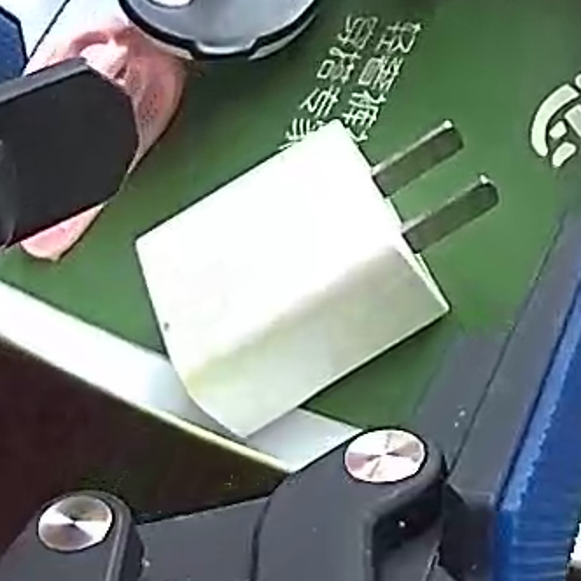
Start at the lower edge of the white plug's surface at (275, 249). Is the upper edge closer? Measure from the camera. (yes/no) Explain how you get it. Normal (right, down, forward): x=-0.46, y=-0.46, z=-0.76
Result: no
